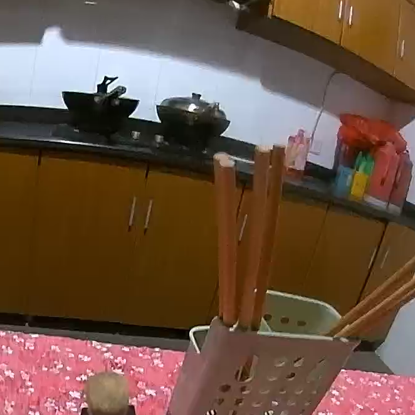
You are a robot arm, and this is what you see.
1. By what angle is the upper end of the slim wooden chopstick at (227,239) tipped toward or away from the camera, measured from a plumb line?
23° toward.
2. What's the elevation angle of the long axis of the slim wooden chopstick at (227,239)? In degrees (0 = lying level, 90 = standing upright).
63°.
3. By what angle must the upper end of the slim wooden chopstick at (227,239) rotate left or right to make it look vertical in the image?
Turn it 2° right.
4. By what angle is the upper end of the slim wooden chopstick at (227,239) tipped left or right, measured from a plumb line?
15° left.
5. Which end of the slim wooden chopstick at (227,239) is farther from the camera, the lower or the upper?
Lower.
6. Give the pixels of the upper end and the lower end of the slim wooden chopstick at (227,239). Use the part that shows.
(223,153) and (227,326)
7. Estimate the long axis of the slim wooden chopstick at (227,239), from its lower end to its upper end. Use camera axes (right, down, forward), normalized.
x=-0.05, y=-0.85, z=-0.53
